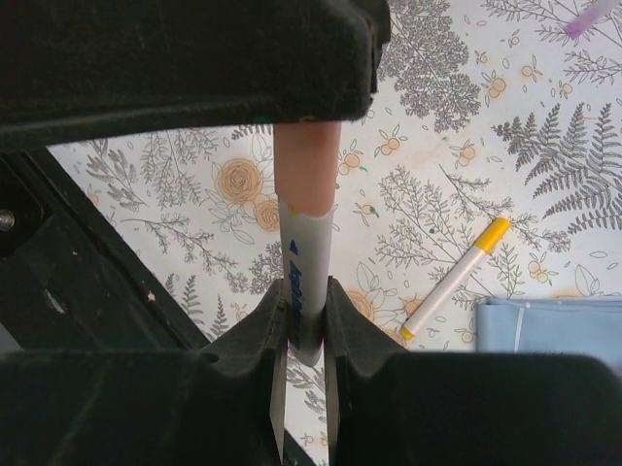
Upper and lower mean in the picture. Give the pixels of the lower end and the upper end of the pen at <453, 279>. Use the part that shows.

<402, 335> and <507, 220>

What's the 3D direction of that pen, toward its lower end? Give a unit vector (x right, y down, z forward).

[-0.64, 0.76, 0.09]

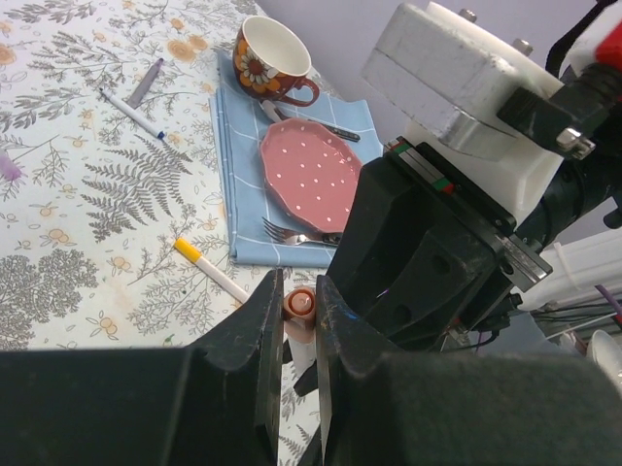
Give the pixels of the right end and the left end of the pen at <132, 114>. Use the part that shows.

<163, 138> and <99, 88>

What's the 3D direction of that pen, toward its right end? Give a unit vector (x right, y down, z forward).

[0.76, 0.61, 0.22]

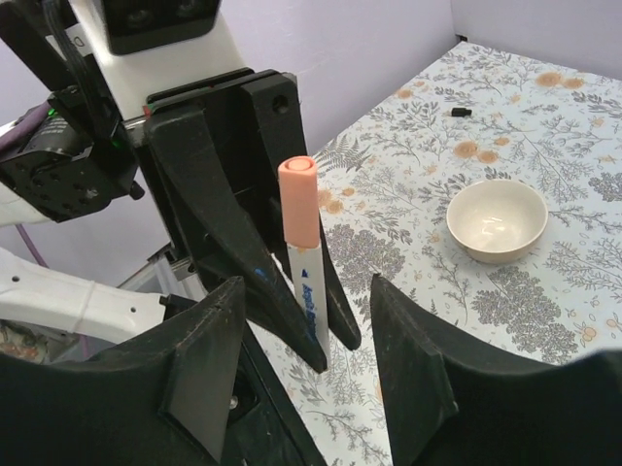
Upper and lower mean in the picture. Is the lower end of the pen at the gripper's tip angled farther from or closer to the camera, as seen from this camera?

farther

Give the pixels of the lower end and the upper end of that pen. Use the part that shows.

<323, 364> and <290, 157>

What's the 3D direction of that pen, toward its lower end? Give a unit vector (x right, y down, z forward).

[0.10, 0.74, 0.66]

